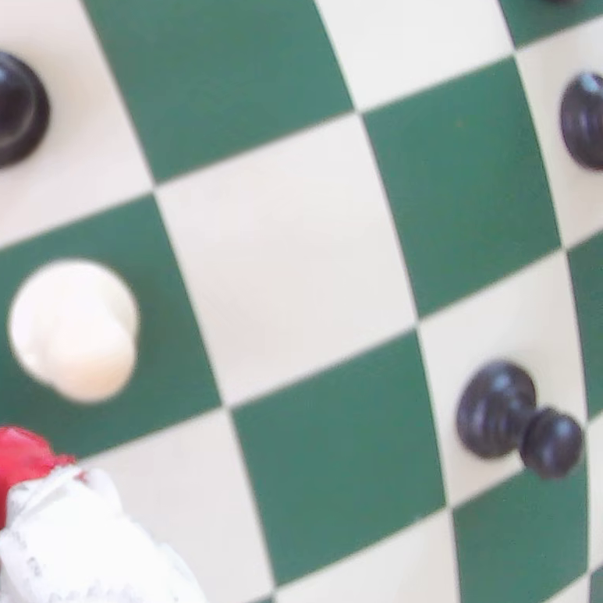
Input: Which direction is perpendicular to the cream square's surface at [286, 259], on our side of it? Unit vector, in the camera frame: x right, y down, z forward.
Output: (0.32, 0.17, -0.93)
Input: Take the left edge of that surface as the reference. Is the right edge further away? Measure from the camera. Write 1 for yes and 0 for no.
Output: 1
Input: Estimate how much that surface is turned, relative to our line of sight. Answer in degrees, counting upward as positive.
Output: -7
